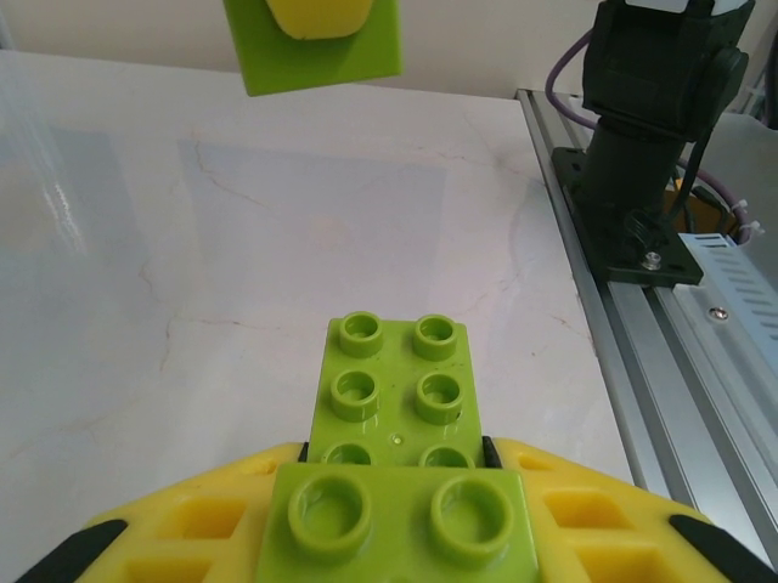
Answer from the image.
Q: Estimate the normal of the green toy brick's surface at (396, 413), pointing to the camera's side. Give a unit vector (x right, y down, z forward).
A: (0.02, -0.76, -0.65)
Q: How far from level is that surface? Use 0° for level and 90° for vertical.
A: 3 degrees
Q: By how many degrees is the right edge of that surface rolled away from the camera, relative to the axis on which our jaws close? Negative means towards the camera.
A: 3
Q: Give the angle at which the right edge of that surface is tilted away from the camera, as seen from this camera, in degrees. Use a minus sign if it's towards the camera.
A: 2
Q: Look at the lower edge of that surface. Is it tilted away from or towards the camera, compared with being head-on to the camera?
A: Towards
